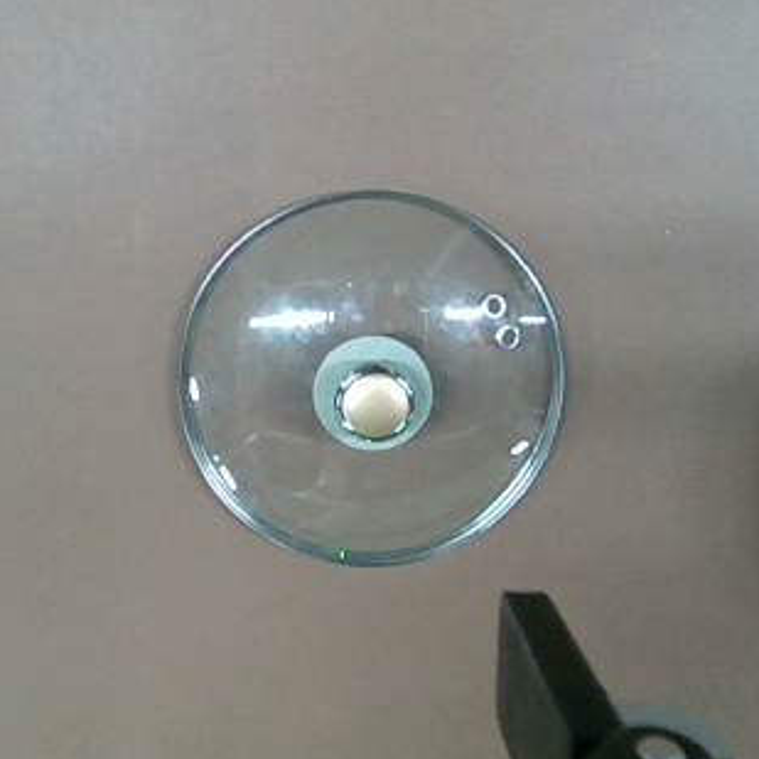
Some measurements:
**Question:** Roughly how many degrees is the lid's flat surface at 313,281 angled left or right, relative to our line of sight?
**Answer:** 0 degrees

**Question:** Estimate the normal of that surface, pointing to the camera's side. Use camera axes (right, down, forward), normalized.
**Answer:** x=0.06, y=0.23, z=-0.97

